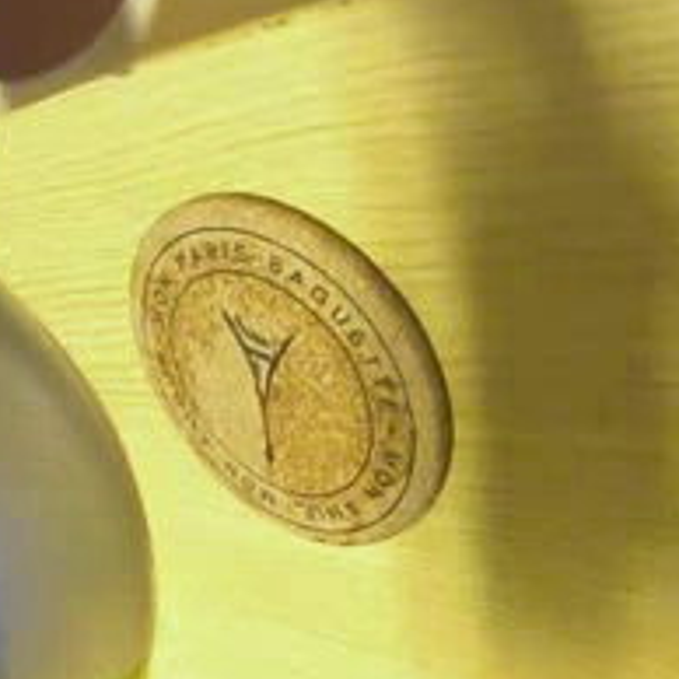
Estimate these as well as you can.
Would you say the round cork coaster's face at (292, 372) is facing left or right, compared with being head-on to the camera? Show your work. Normal (right, down, forward): x=-0.59, y=0.45, z=-0.67
Result: Left.
